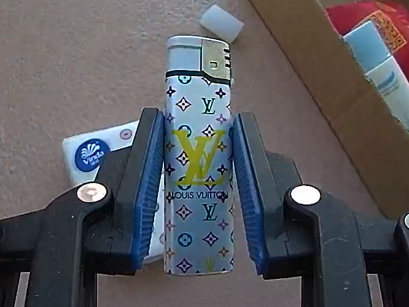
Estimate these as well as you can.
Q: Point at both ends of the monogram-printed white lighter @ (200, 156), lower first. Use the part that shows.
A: (202, 275) and (198, 35)
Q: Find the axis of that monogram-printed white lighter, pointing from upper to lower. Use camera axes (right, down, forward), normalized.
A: (0.02, 1.00, -0.10)
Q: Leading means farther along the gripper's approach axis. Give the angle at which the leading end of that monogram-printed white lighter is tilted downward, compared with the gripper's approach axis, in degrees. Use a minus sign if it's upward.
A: -49
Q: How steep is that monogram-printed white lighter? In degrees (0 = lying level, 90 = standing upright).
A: 11°
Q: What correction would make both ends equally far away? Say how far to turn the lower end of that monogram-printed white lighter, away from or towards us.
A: turn it away from us by 6°
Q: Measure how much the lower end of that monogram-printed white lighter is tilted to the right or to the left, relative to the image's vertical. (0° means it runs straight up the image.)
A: right by 1°
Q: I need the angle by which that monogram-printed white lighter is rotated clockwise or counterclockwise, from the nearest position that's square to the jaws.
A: CCW by 1°
